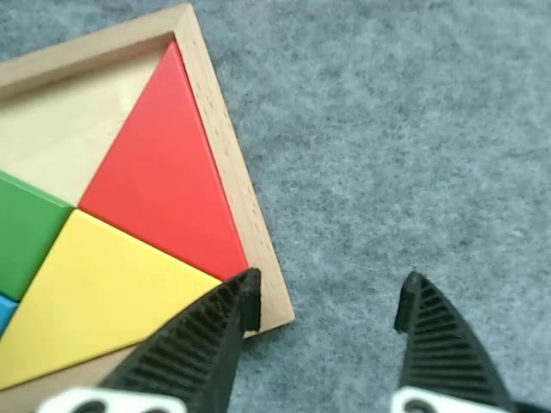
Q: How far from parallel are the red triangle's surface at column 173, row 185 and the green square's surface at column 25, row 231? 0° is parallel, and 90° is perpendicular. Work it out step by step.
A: Normal (right, down, forward): x=-0.02, y=-0.17, z=-0.99
Other normal: x=-0.04, y=-0.15, z=-0.99
Result: 1°
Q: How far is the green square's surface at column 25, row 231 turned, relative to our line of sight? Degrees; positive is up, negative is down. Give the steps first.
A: Normal (right, down, forward): x=-0.04, y=-0.15, z=-0.99
Result: 7
